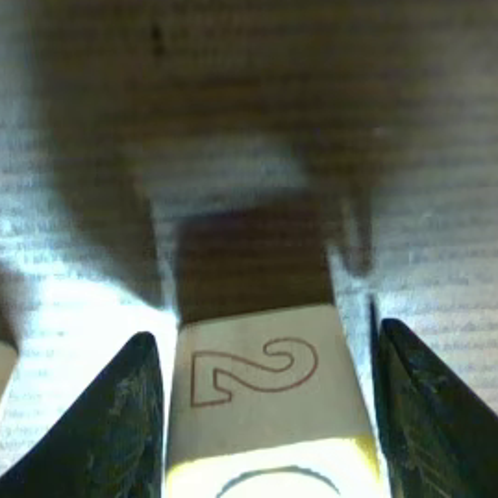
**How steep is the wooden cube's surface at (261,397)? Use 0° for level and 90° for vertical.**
87 degrees

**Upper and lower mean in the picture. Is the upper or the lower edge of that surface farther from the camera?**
upper

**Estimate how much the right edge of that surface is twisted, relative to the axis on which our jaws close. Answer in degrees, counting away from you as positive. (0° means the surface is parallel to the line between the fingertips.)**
-6

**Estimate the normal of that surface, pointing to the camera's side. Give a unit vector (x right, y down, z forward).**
(-0.11, -0.83, -0.54)

